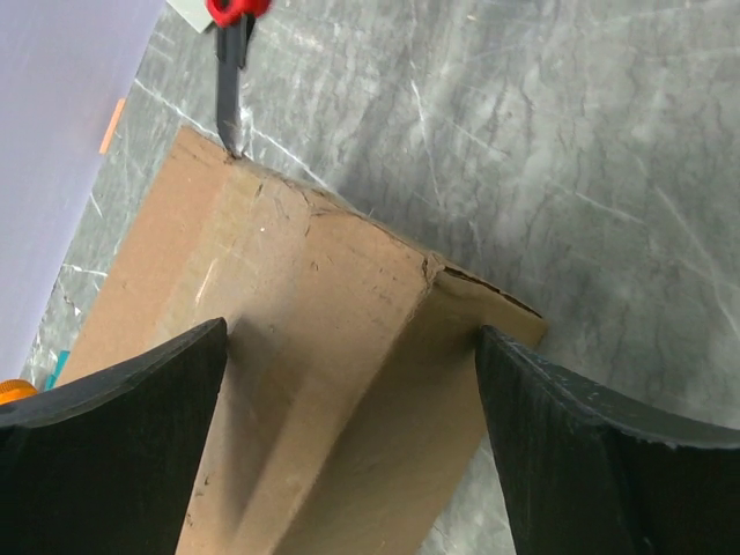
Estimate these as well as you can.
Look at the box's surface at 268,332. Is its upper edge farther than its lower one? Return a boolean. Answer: True
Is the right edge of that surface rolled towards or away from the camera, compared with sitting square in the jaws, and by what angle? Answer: 31° towards the camera.
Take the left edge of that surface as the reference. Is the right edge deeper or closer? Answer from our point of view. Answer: Closer.
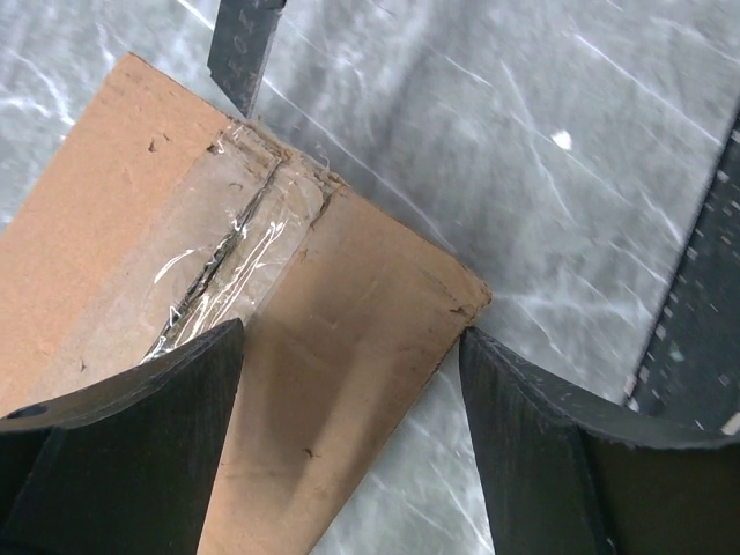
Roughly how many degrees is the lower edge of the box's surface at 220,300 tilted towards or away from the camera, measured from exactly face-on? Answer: 2° towards the camera.
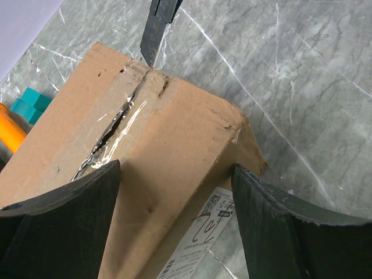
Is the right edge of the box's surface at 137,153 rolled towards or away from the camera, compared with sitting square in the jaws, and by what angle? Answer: 24° towards the camera.
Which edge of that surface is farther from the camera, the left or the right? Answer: The left edge.
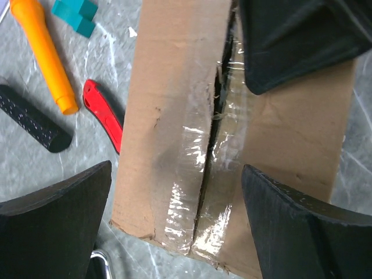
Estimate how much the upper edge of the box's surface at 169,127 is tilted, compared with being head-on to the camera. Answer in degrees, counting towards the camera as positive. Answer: -3
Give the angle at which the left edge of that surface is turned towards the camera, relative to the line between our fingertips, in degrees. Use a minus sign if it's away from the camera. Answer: -21
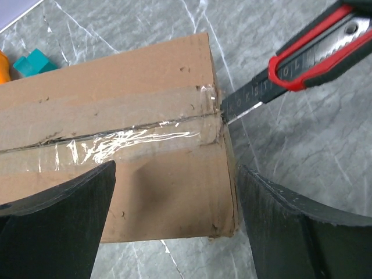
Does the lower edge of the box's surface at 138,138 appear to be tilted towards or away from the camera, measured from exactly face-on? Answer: Towards the camera.
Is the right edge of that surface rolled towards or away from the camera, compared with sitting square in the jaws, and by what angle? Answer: 14° towards the camera.
